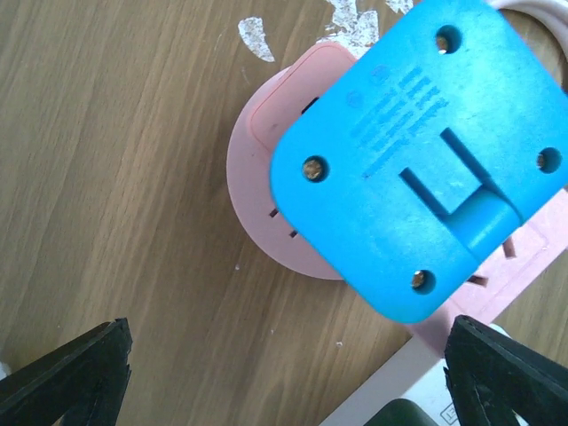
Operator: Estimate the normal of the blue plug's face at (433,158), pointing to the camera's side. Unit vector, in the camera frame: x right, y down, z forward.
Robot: x=0.00, y=0.05, z=-1.00
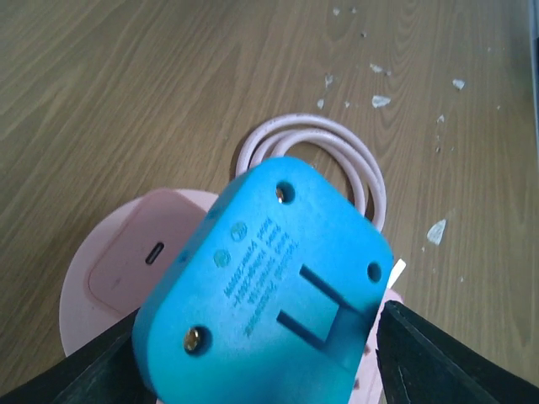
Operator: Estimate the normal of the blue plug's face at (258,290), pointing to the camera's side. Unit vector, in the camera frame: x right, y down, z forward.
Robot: x=0.50, y=-0.20, z=-0.85
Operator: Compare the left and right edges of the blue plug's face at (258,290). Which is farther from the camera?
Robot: Right
